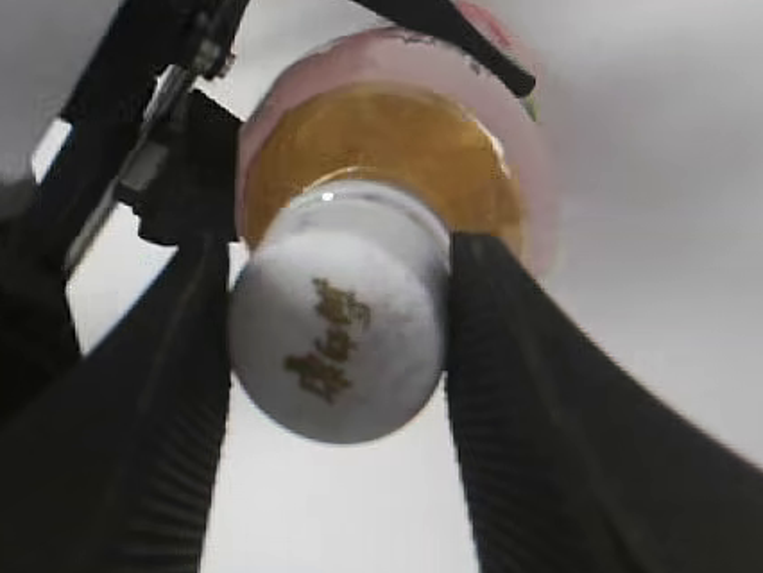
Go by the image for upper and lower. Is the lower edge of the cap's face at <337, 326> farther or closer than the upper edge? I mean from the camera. Farther
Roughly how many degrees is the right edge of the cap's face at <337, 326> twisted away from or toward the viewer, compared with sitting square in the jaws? Toward the viewer by 11 degrees
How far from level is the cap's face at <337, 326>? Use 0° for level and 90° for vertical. 12 degrees
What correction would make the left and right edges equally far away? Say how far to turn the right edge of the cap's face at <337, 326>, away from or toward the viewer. Turn it away from the viewer by 11 degrees
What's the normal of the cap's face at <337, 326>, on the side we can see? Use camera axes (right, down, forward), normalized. x=-0.14, y=0.31, z=-0.94
